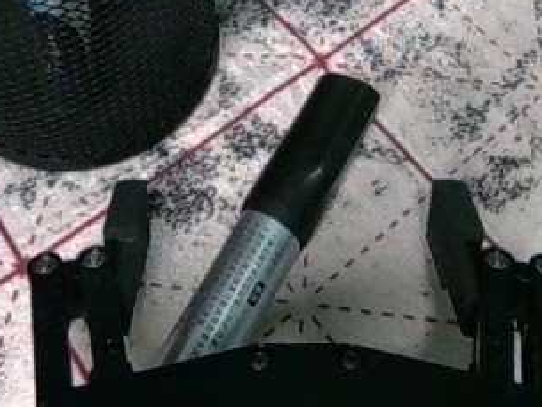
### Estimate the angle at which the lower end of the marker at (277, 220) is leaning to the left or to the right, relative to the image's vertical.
Left by 29 deg.

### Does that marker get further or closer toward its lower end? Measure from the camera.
Closer.

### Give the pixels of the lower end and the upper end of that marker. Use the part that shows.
(188, 378) and (357, 79)

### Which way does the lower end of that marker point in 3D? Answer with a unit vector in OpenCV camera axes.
[-0.50, 0.83, -0.26]

